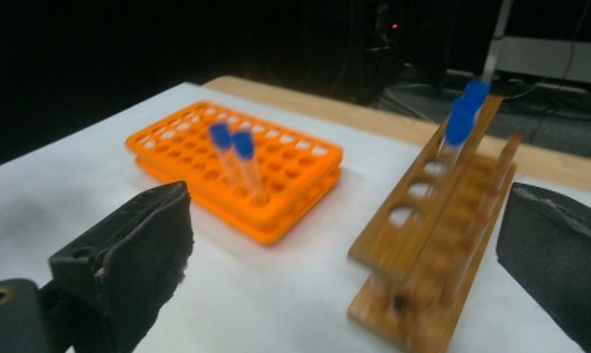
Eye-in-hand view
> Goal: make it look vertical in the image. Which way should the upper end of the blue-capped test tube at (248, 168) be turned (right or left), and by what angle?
Turn it right by 14 degrees
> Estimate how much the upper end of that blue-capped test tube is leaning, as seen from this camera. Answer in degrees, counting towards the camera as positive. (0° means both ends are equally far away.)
41
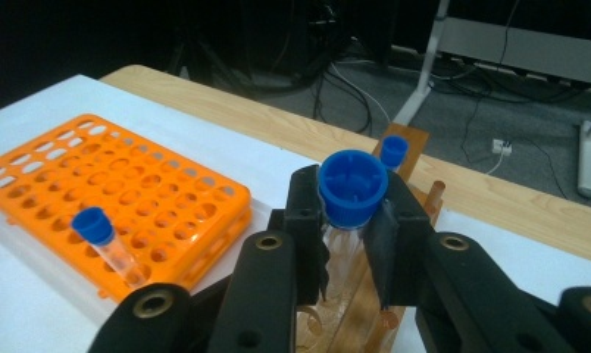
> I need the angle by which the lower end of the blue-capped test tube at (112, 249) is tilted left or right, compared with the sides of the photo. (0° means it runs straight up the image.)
Right by 39 degrees
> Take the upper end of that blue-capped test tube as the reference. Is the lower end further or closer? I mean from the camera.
Further
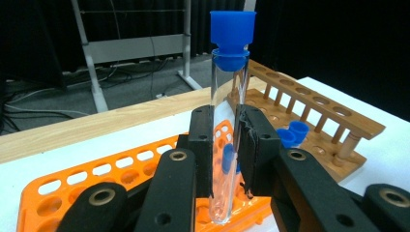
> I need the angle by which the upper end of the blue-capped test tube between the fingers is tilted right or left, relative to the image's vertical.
Right by 3 degrees
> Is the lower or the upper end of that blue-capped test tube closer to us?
Upper
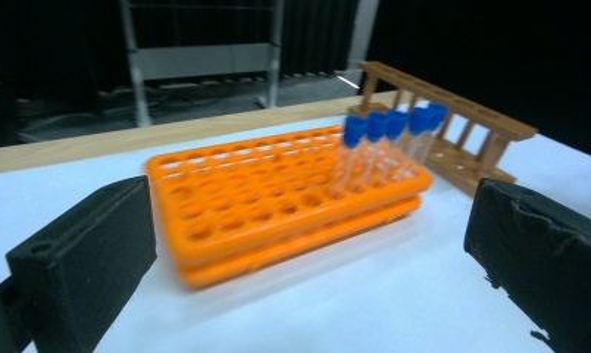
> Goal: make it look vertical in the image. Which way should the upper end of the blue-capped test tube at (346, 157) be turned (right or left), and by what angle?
Turn it left by 14 degrees
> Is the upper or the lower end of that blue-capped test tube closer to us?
Upper
